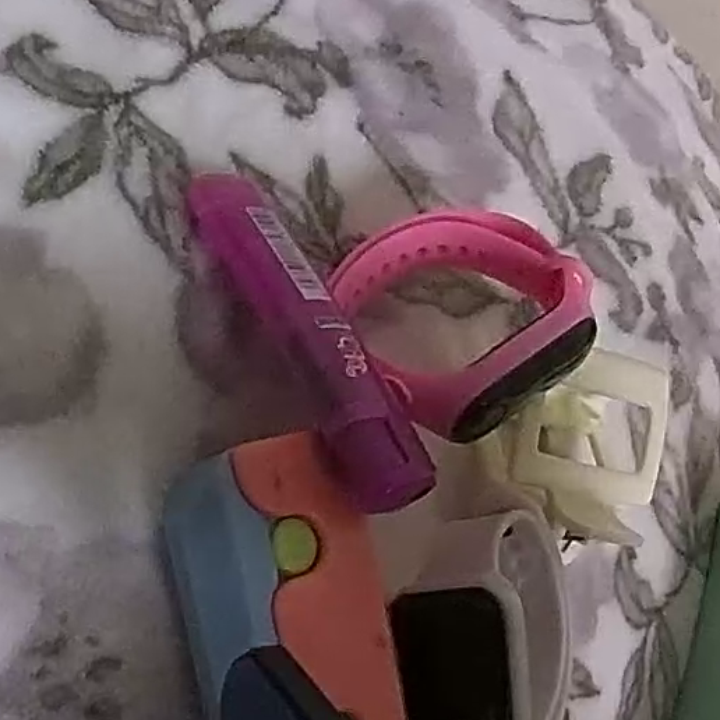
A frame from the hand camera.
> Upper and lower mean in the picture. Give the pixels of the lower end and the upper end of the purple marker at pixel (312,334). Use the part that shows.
(407,505) and (204,171)
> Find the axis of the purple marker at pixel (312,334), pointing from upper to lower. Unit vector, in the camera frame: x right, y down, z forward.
[0.50, 0.77, -0.40]
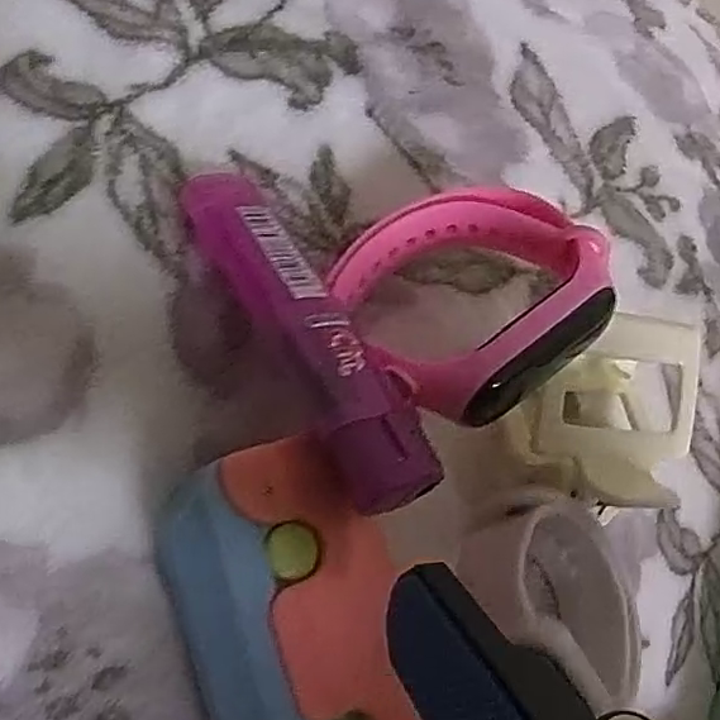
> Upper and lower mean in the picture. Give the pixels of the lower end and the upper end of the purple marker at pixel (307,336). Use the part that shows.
(410,502) and (196,174)
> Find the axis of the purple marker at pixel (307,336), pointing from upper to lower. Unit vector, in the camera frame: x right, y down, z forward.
[0.51, 0.75, -0.41]
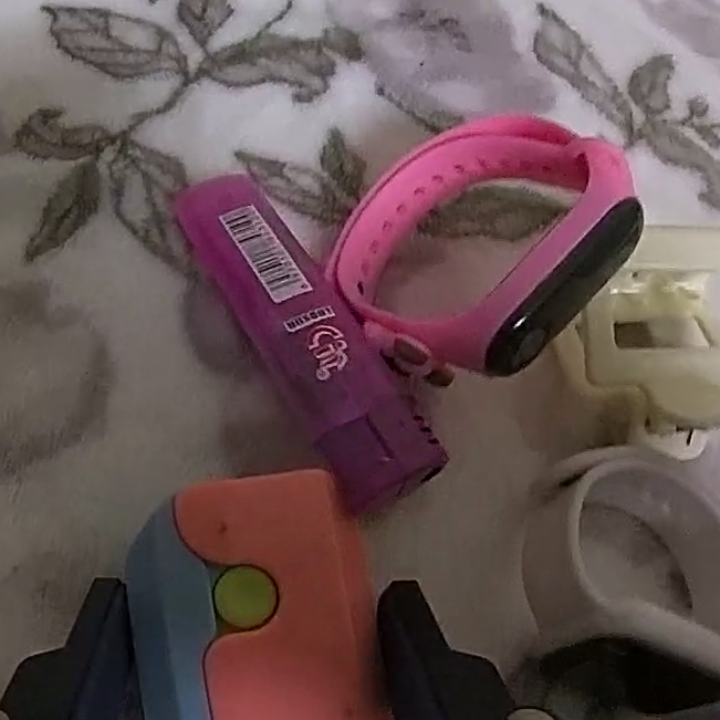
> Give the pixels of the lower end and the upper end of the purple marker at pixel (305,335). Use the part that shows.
(406,494) and (199,179)
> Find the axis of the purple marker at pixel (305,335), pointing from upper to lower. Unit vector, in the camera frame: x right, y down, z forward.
[0.53, 0.80, -0.29]
